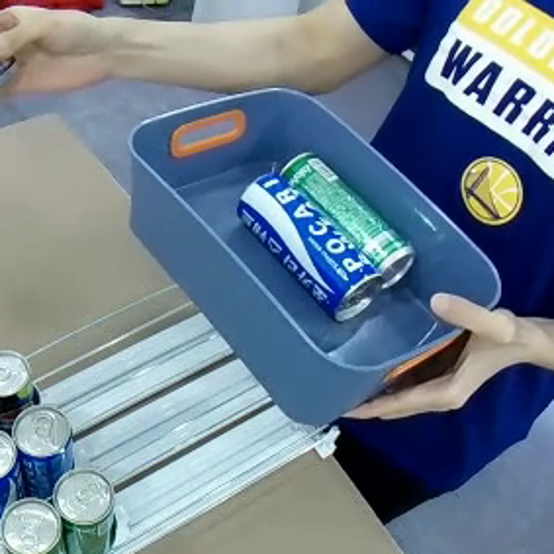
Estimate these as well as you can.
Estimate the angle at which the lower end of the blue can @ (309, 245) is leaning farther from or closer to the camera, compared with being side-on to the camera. 23° closer to the camera
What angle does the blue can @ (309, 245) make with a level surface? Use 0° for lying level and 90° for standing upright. 1°
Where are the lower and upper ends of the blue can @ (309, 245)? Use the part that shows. (366, 307) and (250, 185)
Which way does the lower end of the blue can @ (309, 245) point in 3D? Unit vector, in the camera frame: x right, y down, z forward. (0.62, 0.69, -0.39)
